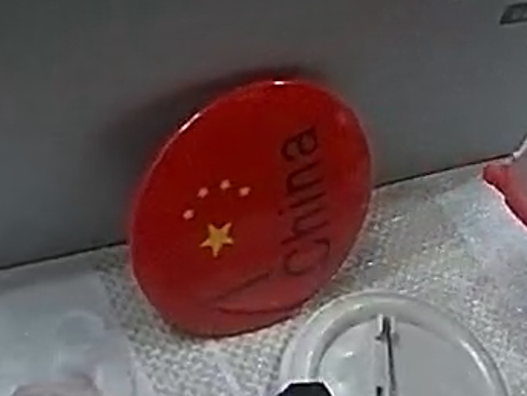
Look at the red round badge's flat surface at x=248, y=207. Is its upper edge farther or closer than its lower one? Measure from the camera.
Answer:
Closer
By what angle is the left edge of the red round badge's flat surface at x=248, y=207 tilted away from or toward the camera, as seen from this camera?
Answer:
31 deg toward the camera
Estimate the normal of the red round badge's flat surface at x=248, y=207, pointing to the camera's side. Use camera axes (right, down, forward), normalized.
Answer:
(0.48, 0.42, -0.77)
